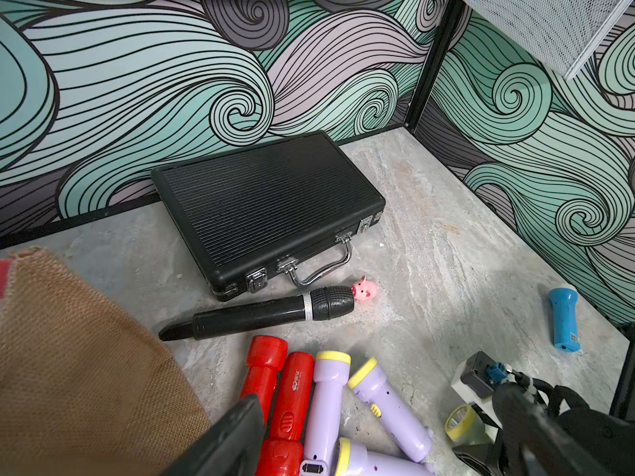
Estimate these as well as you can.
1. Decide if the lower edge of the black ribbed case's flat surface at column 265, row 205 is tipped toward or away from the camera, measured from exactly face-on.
toward
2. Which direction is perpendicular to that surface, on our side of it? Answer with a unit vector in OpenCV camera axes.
x=0.10, y=-0.57, z=-0.81
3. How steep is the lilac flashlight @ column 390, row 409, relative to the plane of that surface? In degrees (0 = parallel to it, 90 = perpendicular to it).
7 degrees
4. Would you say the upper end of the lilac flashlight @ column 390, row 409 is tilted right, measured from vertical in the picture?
nope
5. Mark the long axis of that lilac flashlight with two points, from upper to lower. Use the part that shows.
column 360, row 367 and column 425, row 457
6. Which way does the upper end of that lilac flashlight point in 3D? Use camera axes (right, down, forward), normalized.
x=-0.60, y=-0.74, z=0.31
